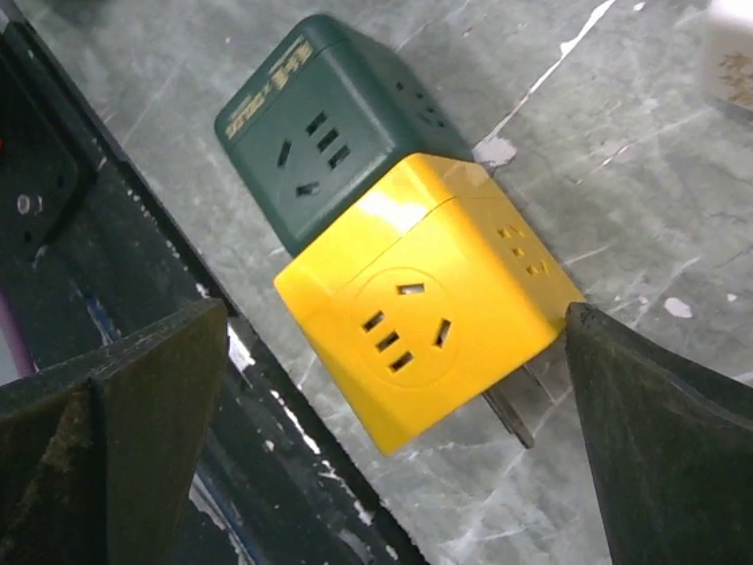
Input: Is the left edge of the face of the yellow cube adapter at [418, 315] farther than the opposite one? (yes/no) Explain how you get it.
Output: Normal (right, down, forward): (-0.45, 0.12, -0.88)
Result: yes
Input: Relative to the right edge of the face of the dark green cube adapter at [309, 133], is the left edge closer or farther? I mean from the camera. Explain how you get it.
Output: Normal (right, down, forward): (-0.47, 0.06, -0.88)
Result: farther
